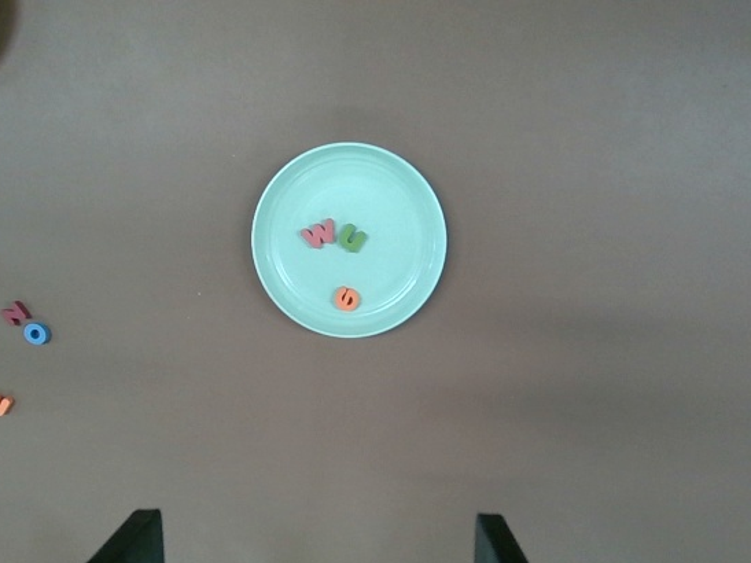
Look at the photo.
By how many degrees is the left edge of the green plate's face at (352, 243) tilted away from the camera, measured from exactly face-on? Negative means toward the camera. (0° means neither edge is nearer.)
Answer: 4
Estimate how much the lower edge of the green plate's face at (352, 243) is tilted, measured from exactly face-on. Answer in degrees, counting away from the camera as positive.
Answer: 7
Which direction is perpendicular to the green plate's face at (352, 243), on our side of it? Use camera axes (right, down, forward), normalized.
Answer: x=-0.02, y=0.19, z=-0.98
